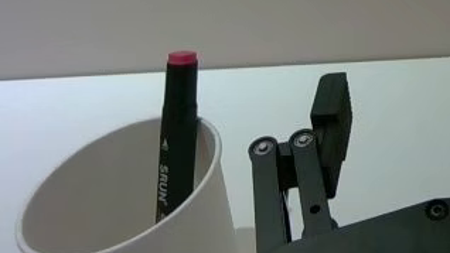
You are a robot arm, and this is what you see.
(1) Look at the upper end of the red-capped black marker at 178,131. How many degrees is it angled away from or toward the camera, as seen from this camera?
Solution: Toward by 17°.
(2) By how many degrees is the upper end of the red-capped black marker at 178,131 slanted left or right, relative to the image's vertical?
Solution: Right by 3°.
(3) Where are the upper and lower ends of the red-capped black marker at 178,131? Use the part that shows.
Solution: 182,51 and 174,218
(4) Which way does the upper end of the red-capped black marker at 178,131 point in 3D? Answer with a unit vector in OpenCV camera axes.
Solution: x=-0.02, y=-0.96, z=-0.29
